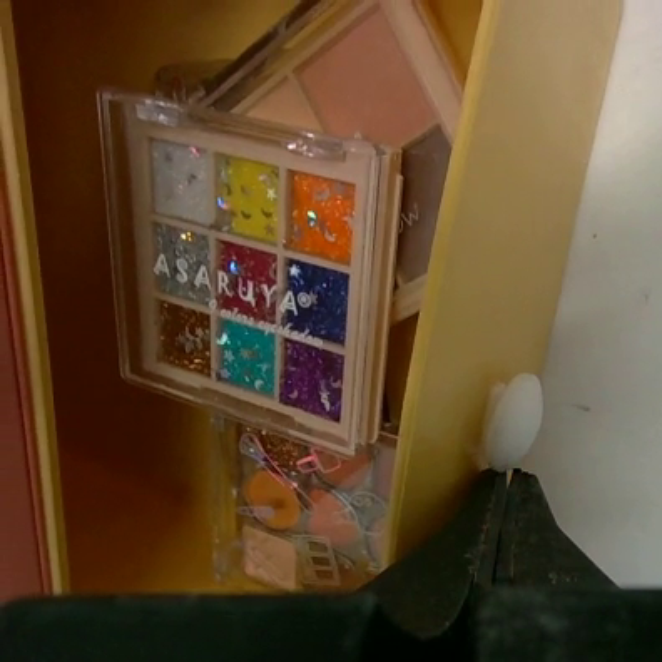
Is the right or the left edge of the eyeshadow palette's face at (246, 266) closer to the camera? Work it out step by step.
Normal (right, down, forward): x=-0.58, y=0.16, z=-0.80
Result: the right edge

